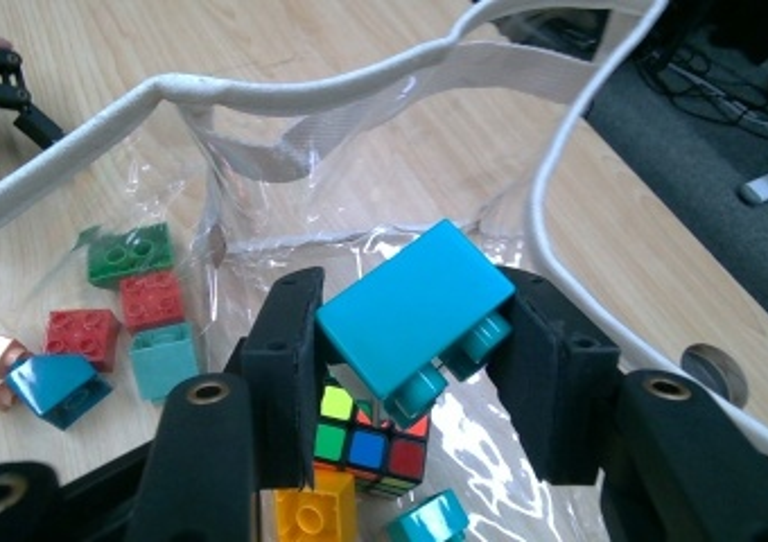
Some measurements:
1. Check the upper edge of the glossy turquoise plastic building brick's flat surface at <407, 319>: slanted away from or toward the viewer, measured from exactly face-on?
away
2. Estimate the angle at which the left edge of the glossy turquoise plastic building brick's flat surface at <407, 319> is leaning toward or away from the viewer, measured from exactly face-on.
5 degrees toward
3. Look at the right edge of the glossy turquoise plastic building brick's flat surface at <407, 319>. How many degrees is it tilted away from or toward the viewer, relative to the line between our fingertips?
0 degrees
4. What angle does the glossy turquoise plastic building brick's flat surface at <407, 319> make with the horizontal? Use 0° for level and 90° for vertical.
11 degrees
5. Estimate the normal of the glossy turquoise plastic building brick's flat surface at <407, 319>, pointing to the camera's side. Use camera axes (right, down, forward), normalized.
[0.04, -0.38, -0.93]
